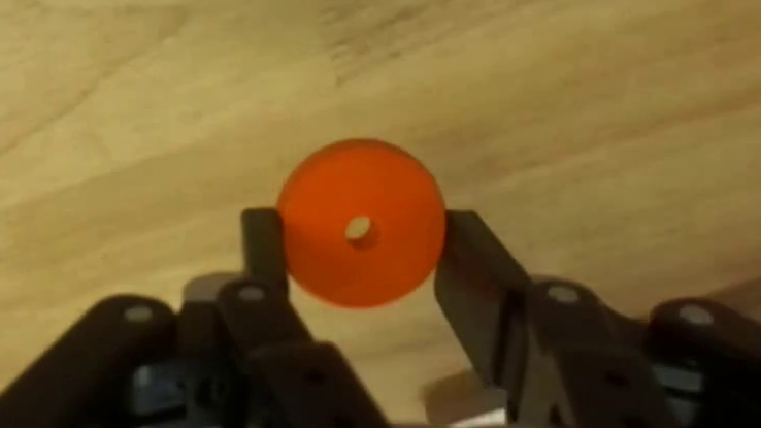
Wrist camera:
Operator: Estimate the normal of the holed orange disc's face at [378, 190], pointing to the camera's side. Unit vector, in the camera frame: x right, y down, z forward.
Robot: (0.14, 0.11, -0.98)
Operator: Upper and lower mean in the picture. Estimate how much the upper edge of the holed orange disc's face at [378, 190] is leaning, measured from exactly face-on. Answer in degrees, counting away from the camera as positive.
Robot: -5
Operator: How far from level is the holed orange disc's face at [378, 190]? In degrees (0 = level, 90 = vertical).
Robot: 15°
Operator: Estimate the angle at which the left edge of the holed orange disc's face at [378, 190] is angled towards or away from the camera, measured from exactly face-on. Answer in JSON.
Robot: {"direction": "towards", "degrees": 8}
